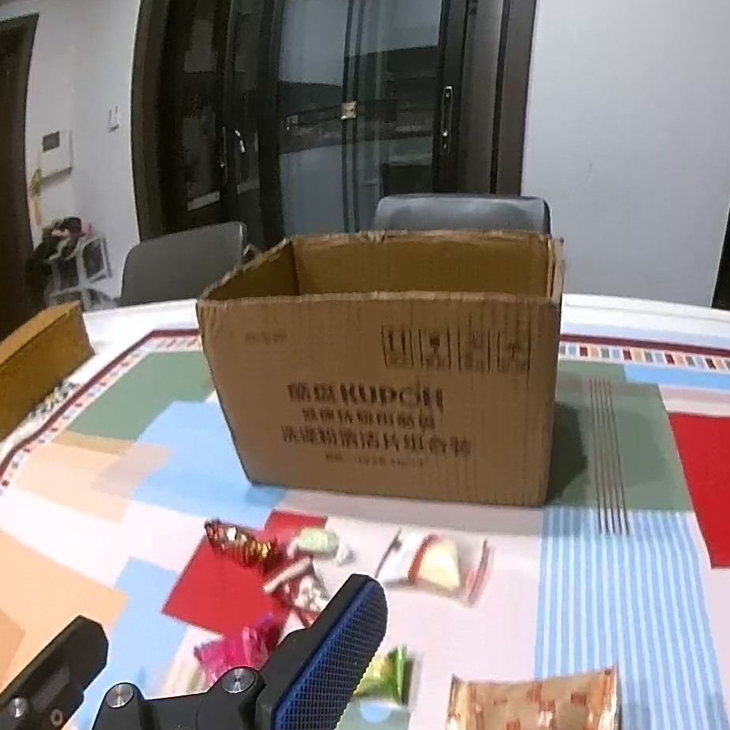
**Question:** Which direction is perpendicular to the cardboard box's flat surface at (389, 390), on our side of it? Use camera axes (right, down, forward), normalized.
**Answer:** (-0.34, 0.49, -0.80)

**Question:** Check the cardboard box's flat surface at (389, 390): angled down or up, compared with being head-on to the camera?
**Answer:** down

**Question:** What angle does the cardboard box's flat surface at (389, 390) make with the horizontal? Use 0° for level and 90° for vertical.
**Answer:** 88°

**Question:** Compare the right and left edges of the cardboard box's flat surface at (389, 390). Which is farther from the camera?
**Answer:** left

